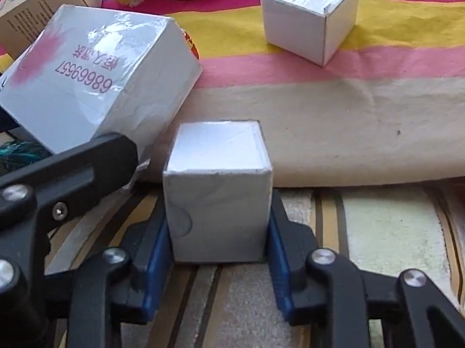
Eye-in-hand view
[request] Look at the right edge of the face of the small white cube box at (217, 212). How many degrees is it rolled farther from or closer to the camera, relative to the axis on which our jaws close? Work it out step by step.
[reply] Normal (right, down, forward): (0.02, 0.50, -0.87)
Line between the fingertips: (1.00, 0.00, 0.04)
Result: Closer by 1 degree.
